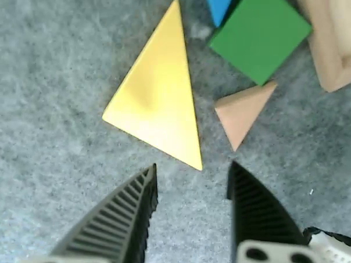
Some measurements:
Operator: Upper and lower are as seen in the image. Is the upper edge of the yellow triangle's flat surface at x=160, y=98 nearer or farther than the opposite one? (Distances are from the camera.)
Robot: Nearer.
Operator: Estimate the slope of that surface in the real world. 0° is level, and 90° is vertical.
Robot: 1°.
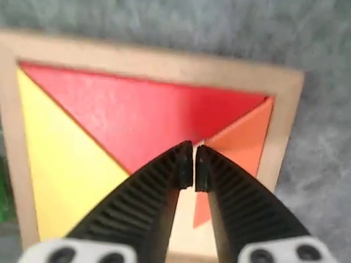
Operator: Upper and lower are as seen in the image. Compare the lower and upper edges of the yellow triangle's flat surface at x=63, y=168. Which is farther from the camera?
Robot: Lower.
